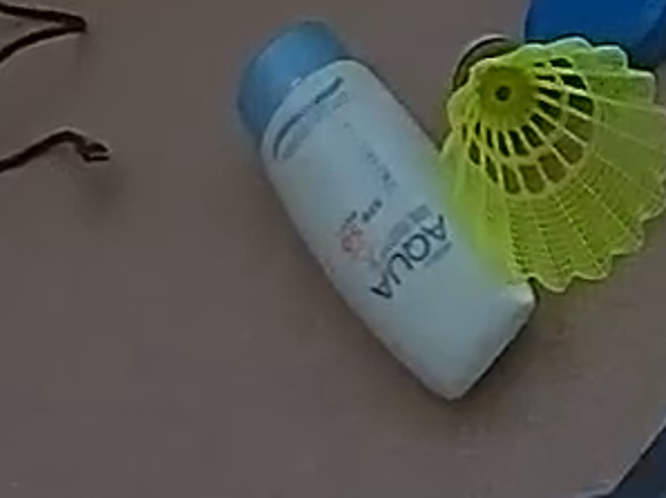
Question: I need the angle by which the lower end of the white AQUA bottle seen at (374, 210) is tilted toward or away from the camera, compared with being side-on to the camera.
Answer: 47° toward.

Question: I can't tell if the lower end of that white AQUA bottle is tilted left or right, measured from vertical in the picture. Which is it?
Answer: Right.

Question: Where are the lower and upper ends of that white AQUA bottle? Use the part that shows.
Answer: (481, 379) and (280, 33)

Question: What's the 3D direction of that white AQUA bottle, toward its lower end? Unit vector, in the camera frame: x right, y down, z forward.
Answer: [0.35, 0.61, -0.71]

